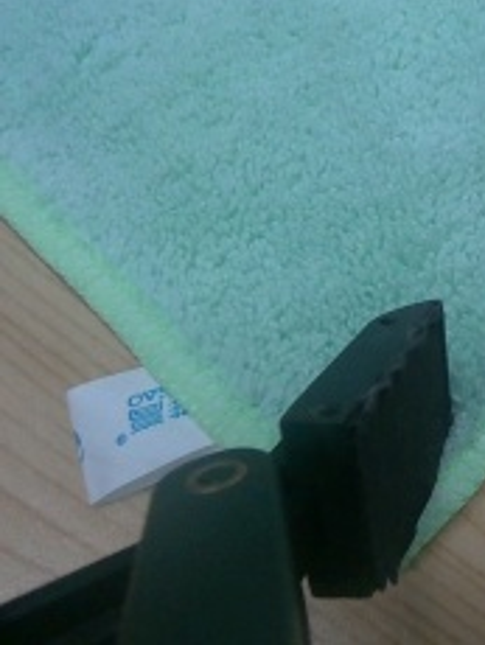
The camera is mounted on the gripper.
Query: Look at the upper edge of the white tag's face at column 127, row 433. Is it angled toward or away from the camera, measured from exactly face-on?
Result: Away from the camera.
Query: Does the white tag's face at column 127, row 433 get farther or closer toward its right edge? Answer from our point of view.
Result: Closer.
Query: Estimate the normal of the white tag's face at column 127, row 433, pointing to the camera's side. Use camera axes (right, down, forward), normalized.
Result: x=-0.46, y=-0.37, z=-0.81
